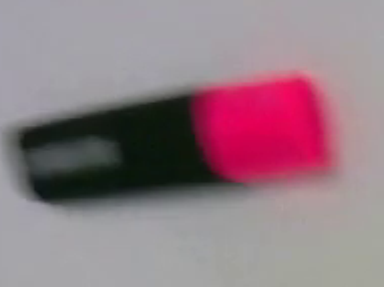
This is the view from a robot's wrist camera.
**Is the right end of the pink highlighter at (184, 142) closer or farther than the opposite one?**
closer

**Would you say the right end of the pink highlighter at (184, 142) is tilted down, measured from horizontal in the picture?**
no

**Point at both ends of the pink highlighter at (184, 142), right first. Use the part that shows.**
(327, 118) and (20, 168)

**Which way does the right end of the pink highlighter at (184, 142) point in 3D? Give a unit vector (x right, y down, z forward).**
x=0.80, y=-0.20, z=-0.57

